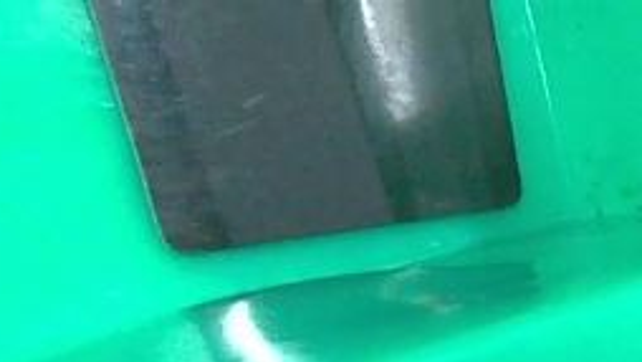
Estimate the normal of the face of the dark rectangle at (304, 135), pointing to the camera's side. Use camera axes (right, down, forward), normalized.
x=0.33, y=-0.11, z=-0.94
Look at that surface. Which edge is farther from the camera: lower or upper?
upper
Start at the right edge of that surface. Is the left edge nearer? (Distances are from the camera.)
yes
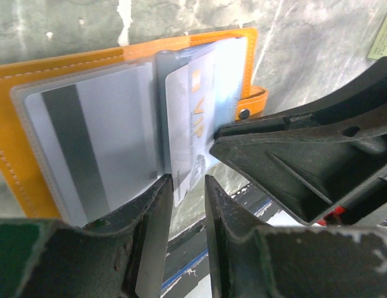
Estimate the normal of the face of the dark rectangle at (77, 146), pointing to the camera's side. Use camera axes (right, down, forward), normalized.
x=0.70, y=0.42, z=-0.58
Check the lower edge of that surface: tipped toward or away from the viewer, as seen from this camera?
away
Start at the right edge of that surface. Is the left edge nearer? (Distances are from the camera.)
yes
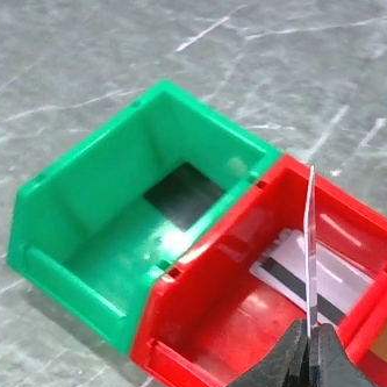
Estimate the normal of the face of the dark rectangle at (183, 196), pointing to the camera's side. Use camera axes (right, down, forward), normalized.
x=-0.15, y=-0.54, z=-0.83
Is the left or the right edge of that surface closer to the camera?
right
